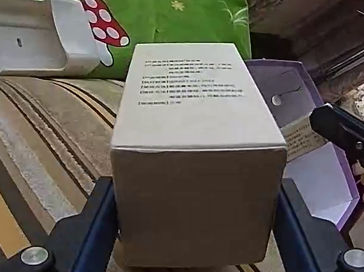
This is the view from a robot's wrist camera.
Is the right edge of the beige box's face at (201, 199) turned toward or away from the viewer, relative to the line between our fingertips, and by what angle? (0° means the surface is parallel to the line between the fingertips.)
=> away by 2°
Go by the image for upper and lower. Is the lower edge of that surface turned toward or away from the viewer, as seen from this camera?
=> away
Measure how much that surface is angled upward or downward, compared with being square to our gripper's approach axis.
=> down by 9°
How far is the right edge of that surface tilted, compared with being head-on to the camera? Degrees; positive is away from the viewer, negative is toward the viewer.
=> 5
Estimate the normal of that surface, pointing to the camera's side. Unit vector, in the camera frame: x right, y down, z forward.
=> [0.03, 0.53, -0.85]
